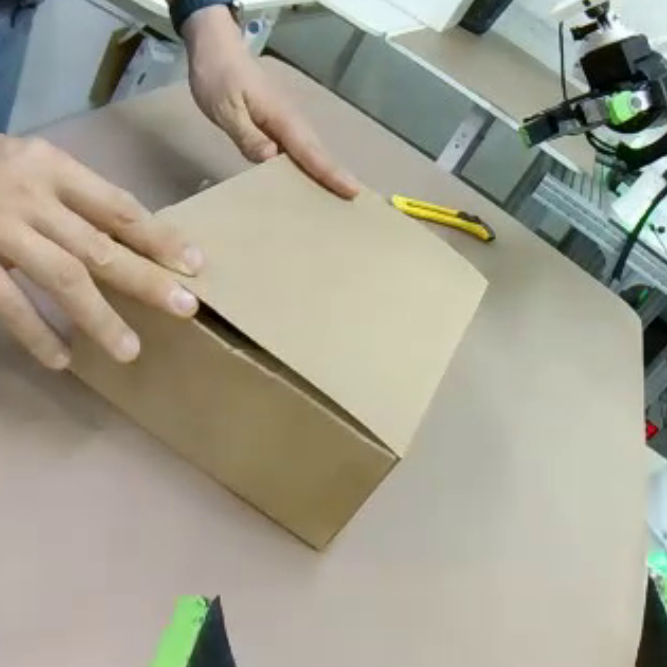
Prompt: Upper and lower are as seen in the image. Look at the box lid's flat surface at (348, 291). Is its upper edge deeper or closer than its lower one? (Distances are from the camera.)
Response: deeper

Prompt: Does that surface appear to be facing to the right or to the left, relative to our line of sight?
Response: right

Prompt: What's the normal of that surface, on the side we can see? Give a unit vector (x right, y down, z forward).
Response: [0.45, -0.71, -0.54]

